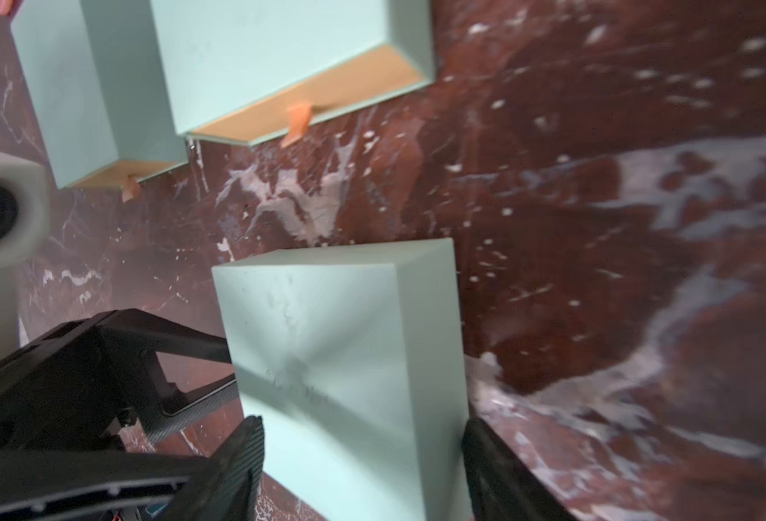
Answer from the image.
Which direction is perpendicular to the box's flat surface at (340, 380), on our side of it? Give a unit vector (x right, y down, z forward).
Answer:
[-0.54, 0.20, -0.82]
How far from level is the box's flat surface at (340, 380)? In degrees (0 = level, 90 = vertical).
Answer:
7°.
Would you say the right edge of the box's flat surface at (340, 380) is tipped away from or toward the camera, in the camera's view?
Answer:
Toward the camera.
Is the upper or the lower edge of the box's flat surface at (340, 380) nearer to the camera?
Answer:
The upper edge.
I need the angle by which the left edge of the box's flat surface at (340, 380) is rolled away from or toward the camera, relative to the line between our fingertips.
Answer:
36° away from the camera.
